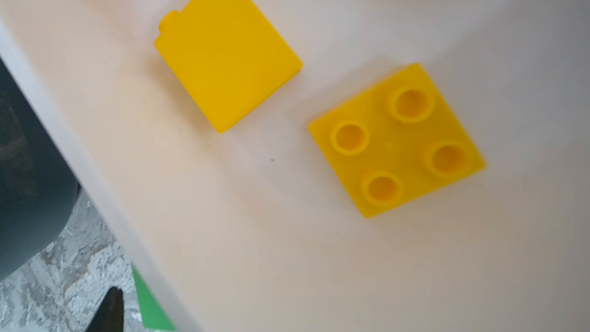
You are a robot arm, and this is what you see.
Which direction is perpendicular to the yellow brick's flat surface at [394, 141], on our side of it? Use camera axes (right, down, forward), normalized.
(-0.01, 0.13, -0.99)
